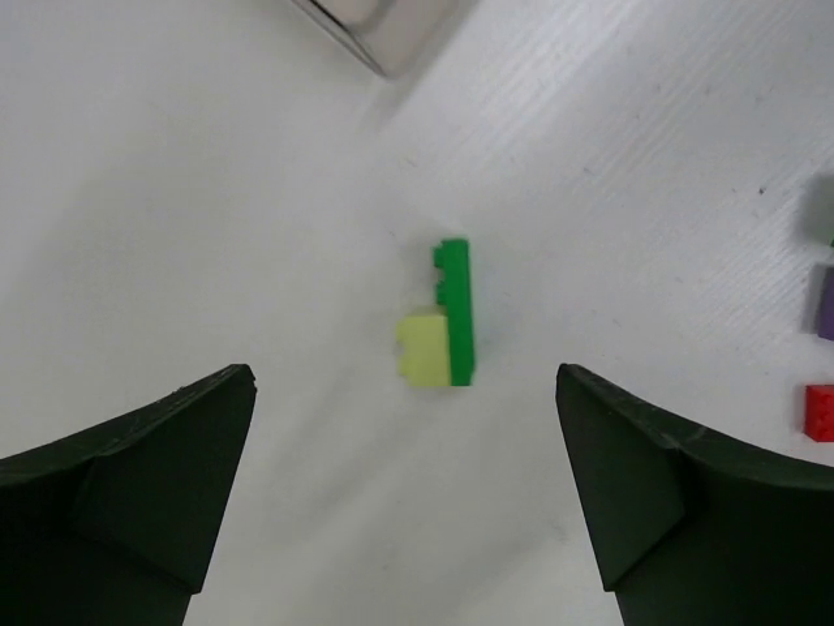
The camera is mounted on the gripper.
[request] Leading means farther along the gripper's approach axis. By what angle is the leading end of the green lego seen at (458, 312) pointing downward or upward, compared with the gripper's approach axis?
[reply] upward by 44 deg
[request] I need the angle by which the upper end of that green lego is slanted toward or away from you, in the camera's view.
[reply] toward me by 4 deg
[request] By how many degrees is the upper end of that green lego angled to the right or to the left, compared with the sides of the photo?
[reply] to the left by 6 deg
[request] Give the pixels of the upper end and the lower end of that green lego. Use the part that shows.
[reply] (450, 239) and (465, 385)
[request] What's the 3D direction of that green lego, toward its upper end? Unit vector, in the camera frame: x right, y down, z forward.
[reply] (-0.11, -0.99, -0.06)
